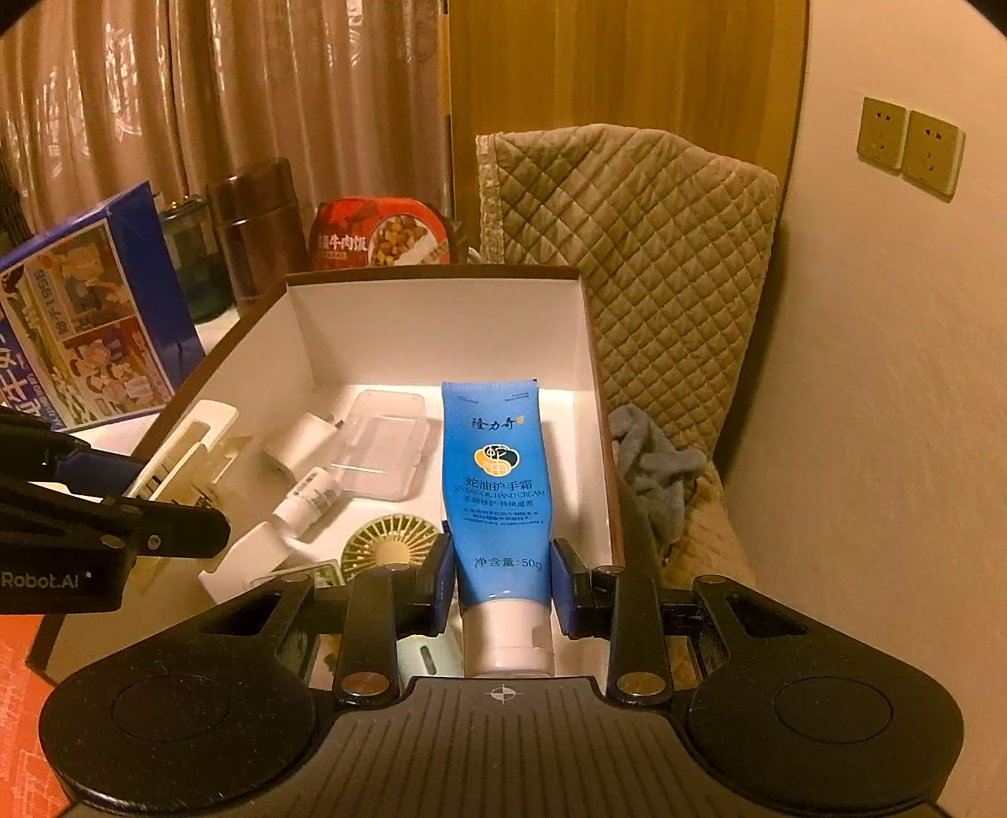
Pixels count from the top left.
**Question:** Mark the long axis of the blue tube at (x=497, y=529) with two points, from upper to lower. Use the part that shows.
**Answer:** (x=487, y=380) and (x=508, y=678)

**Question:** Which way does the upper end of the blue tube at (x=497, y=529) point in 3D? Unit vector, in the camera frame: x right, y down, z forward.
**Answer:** x=-0.07, y=-0.69, z=0.72

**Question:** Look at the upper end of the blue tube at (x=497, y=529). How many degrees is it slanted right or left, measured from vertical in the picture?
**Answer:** 4 degrees left

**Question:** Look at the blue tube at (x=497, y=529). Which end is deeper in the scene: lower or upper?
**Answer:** upper

